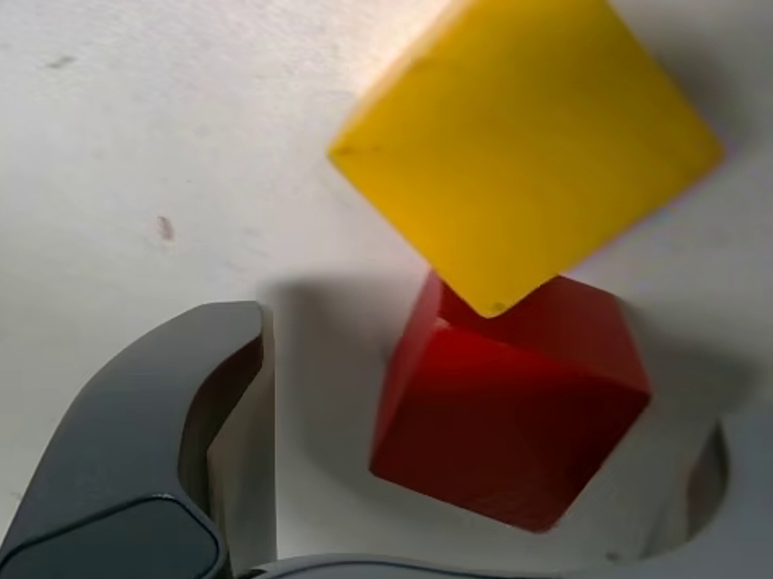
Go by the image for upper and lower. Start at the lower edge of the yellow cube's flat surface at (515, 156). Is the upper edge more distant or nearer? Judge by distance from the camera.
nearer
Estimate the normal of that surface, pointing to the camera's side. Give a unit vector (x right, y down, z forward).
(-0.05, 0.36, -0.93)
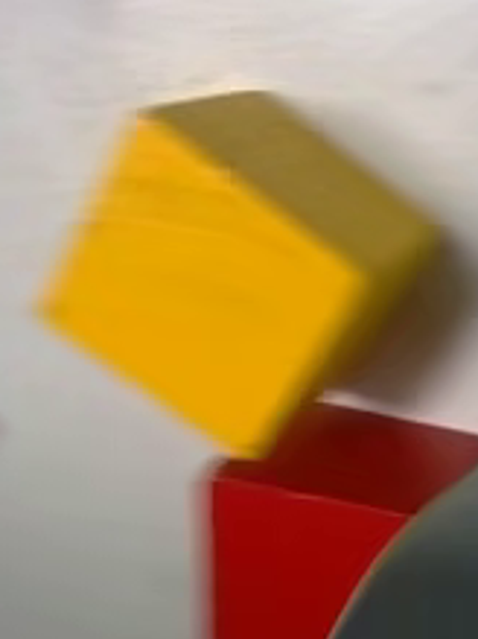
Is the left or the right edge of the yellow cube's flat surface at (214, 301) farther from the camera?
left
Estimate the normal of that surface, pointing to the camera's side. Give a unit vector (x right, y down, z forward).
(-0.42, 0.21, -0.88)
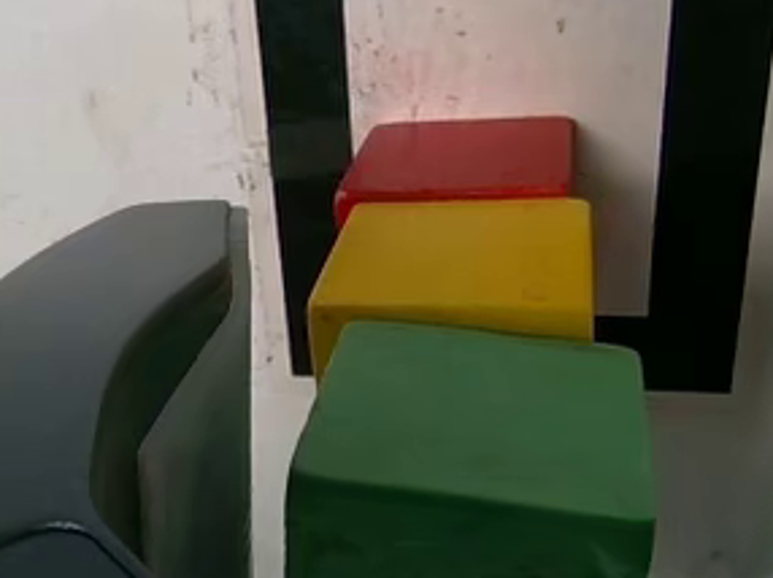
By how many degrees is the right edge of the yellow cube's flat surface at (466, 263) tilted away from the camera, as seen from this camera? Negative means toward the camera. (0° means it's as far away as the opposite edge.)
-4
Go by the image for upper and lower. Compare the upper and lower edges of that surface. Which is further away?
upper
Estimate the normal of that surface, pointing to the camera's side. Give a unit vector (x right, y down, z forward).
(-0.06, -0.89, -0.46)
